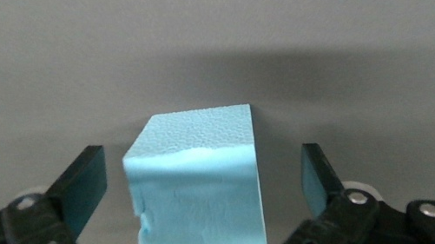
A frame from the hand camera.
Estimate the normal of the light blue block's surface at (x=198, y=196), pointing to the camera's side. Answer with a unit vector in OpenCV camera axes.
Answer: (-0.03, 0.33, -0.94)
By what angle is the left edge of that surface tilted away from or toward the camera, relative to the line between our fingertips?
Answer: 0 degrees
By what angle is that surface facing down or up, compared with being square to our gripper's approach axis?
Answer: down by 1 degree
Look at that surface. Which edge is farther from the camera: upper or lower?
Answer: the lower edge
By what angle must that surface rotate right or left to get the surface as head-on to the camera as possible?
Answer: turn it right by 5 degrees
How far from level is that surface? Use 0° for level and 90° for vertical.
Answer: 0 degrees
